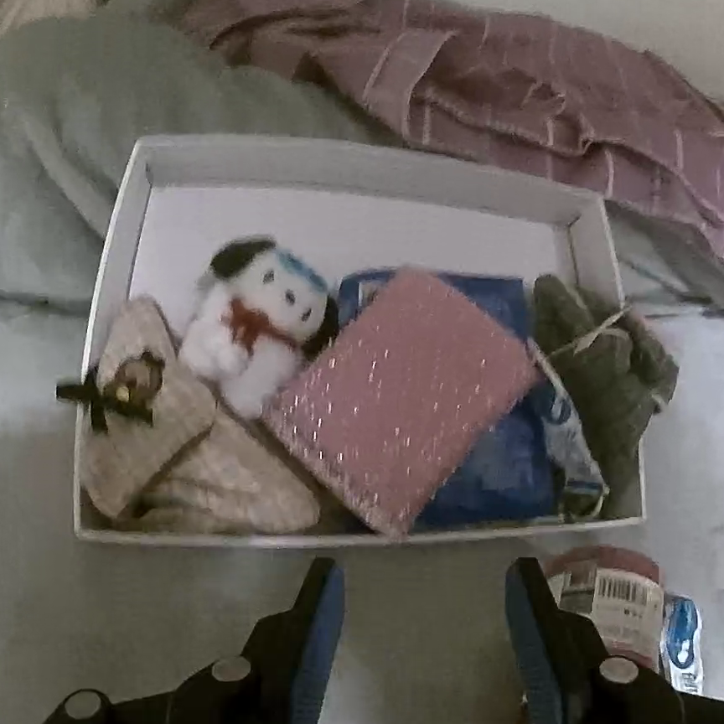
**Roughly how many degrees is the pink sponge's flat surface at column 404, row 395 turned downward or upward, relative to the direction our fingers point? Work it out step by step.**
Normal (right, down, forward): [-0.04, -0.31, -0.95]
Fingers: [0.10, -0.12, 0.99]
Result: upward by 25°

